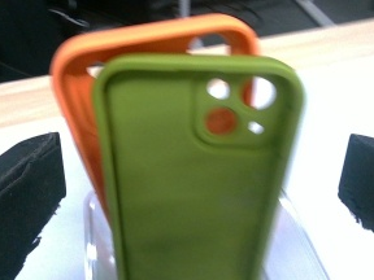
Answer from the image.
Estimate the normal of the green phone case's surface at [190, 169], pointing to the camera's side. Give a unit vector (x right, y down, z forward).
x=0.05, y=0.47, z=-0.88
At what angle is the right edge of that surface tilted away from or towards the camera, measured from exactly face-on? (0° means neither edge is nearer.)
4 degrees away
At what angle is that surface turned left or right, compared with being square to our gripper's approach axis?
1 degree right
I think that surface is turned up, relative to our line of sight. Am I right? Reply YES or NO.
NO
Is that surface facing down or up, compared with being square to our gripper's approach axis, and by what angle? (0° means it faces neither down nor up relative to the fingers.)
8 degrees down
